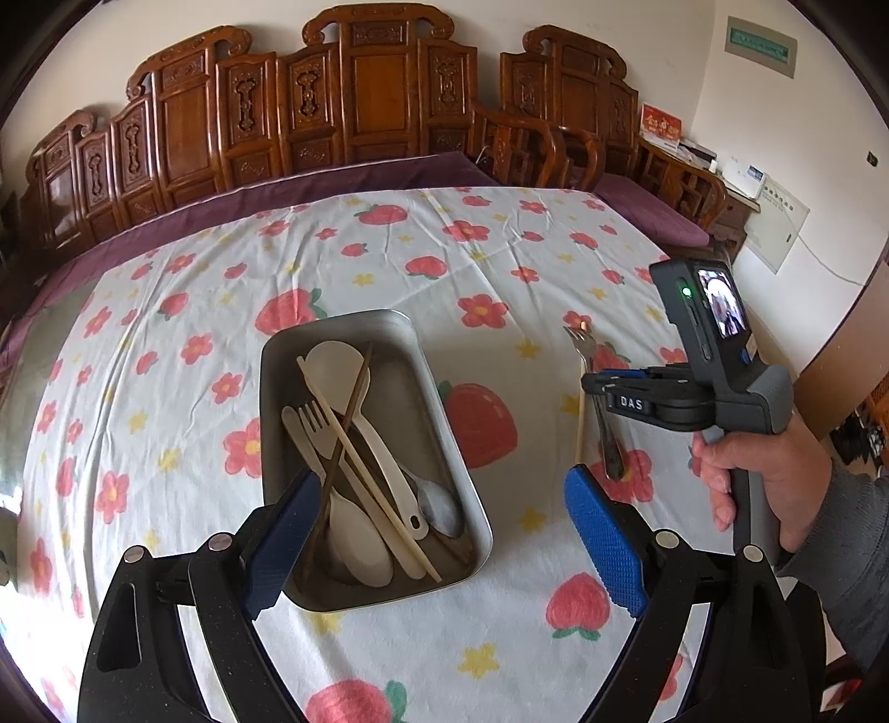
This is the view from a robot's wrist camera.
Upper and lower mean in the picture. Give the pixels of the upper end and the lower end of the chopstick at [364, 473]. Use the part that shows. [298, 356] and [440, 582]
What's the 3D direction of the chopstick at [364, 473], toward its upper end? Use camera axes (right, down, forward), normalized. x=-0.58, y=-0.70, z=0.42
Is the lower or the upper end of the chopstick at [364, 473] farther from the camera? upper
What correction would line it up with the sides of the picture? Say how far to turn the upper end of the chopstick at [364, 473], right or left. turn it right by 32 deg
